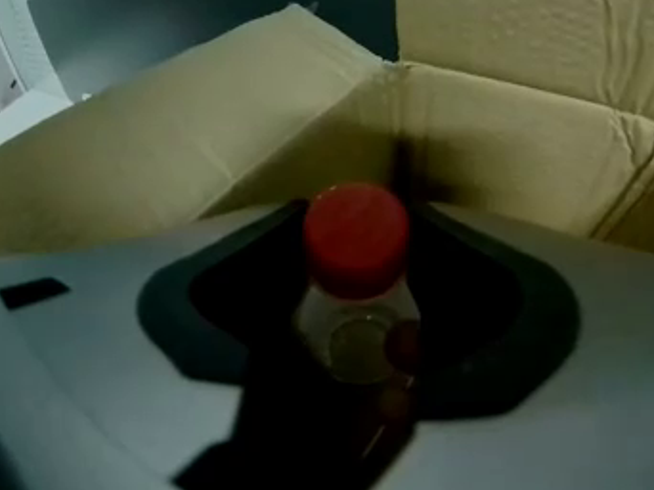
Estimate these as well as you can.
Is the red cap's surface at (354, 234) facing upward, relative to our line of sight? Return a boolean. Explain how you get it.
Normal (right, down, forward): [-0.12, -0.25, -0.96]
Result: True

